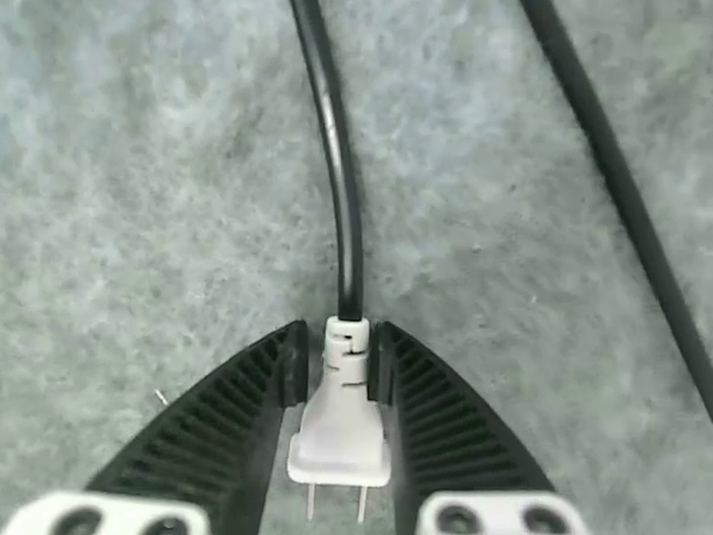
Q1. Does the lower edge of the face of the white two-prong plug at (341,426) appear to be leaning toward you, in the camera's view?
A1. No

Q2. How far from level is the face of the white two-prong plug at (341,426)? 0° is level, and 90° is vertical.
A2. 9 deg

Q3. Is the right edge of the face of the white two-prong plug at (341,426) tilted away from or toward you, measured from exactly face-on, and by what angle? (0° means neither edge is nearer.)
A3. 1 deg away from me

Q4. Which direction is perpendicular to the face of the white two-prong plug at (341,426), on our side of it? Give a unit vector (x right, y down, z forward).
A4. [0.04, 0.17, -0.98]

